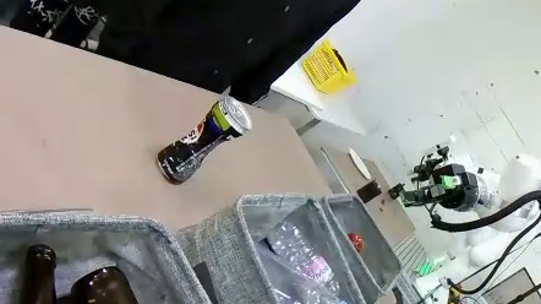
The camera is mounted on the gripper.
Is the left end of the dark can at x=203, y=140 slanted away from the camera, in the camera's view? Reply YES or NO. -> YES
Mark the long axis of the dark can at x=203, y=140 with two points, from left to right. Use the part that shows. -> x=163, y=176 and x=243, y=105
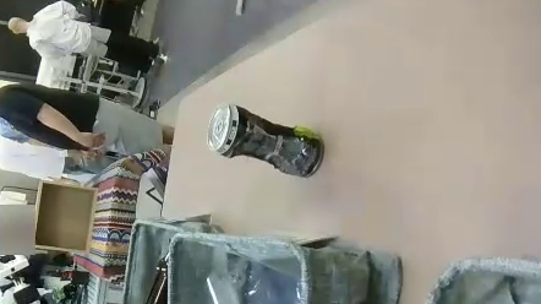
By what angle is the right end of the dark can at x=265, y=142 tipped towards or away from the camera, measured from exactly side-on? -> 30 deg away
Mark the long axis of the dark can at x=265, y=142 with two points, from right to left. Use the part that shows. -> x=322, y=161 and x=208, y=125
